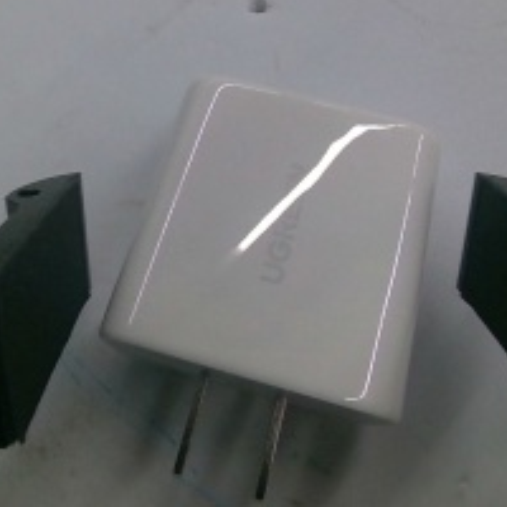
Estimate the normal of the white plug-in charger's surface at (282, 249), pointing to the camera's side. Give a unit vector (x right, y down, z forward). (0.05, -0.28, -0.96)
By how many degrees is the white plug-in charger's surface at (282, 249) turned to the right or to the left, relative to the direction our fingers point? 0°
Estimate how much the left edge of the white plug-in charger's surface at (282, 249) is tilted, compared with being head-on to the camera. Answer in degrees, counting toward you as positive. 6
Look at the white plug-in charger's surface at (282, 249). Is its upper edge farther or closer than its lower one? Farther
